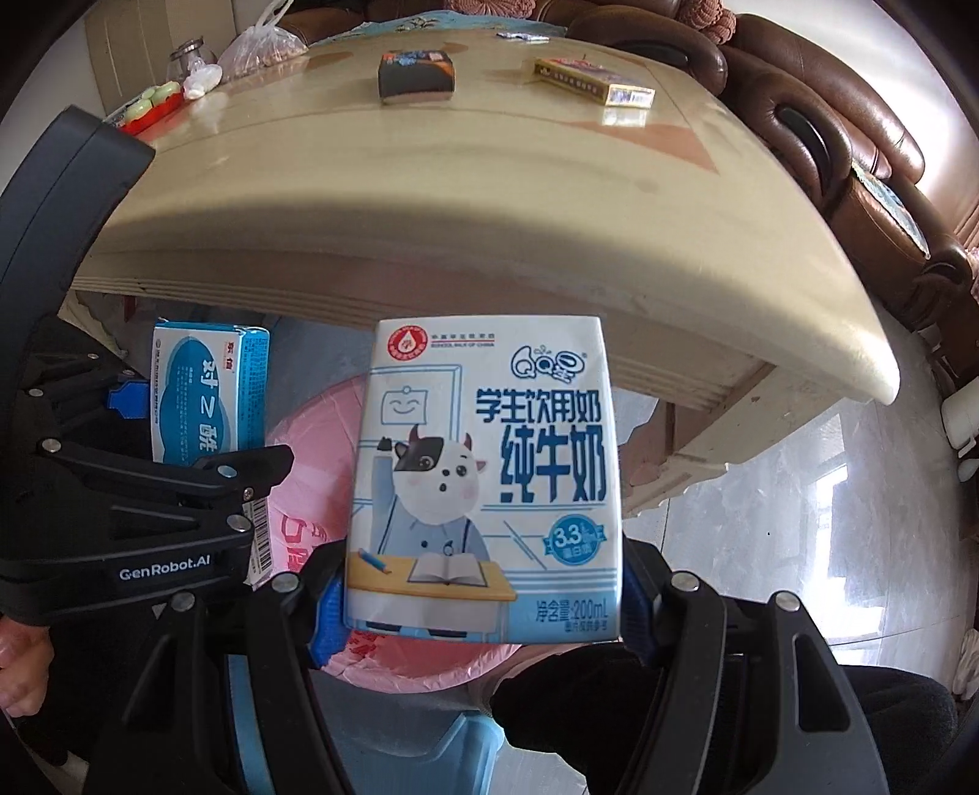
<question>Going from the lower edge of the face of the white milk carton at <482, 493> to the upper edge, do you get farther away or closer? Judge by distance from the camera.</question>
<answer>farther away</answer>
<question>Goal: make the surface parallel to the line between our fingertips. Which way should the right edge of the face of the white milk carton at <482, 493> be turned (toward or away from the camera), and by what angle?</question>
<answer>turn it 4° away from the camera</answer>
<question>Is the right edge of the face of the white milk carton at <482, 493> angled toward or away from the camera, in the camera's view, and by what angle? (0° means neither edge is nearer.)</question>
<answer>4° toward</answer>
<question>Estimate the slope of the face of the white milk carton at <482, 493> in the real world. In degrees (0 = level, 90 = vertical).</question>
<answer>7°</answer>
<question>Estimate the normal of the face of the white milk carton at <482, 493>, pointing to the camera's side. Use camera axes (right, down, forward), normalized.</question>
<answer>[-0.05, -0.41, -0.91]</answer>
